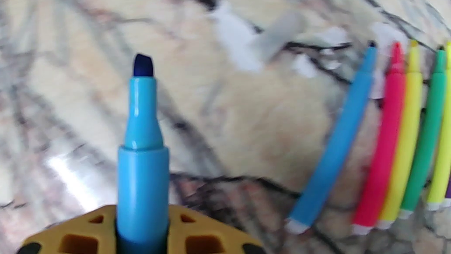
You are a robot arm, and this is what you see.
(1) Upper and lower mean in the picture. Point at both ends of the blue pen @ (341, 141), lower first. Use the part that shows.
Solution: (292, 233) and (372, 41)
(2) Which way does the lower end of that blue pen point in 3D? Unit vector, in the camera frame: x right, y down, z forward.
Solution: (-0.48, 0.87, -0.10)
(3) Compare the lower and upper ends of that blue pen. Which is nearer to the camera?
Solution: Lower
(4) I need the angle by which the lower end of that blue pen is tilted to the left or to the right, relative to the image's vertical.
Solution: Left by 23 degrees
